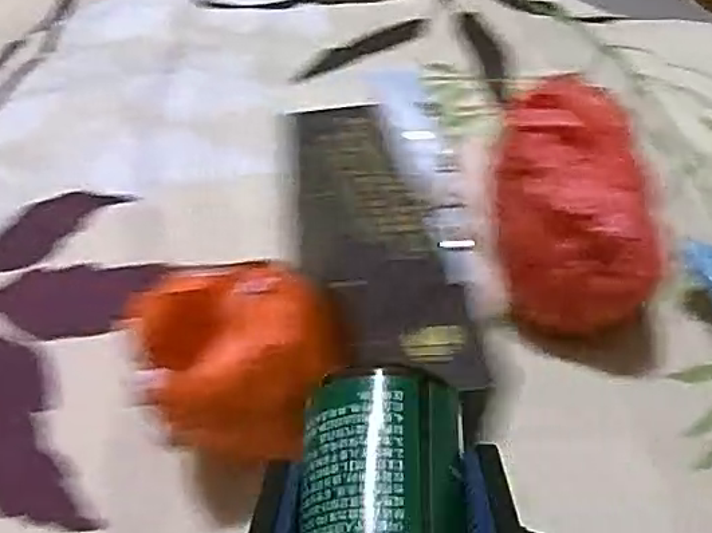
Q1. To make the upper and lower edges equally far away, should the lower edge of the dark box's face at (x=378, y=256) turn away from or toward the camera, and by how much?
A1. Turn it away from the camera by 47°

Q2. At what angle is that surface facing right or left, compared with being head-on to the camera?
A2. Right by 3°

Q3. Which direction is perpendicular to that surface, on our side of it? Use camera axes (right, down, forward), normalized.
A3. [0.02, -0.72, -0.69]

